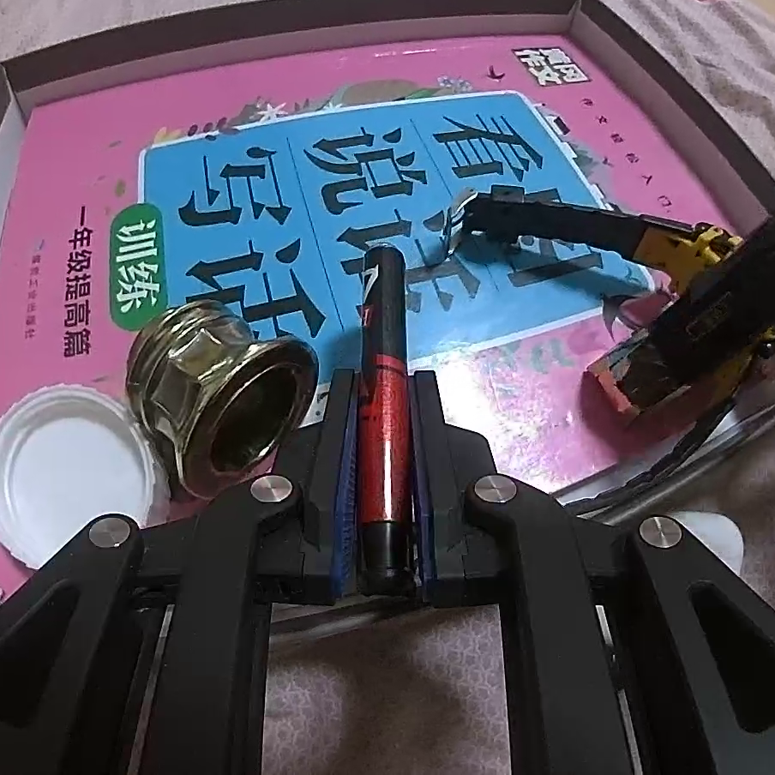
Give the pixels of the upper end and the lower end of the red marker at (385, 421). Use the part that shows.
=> (382, 245) and (387, 594)
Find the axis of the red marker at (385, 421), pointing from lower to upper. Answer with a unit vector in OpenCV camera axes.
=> (-0.01, -0.93, 0.38)
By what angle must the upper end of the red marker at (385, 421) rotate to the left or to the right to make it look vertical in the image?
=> Turn it right by 1 degree
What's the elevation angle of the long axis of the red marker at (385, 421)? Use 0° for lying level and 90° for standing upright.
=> 1 degree
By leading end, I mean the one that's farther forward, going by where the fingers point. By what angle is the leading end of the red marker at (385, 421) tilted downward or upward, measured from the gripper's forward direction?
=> Up by 37 degrees
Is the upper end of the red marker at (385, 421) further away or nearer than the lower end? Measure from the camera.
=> Further away
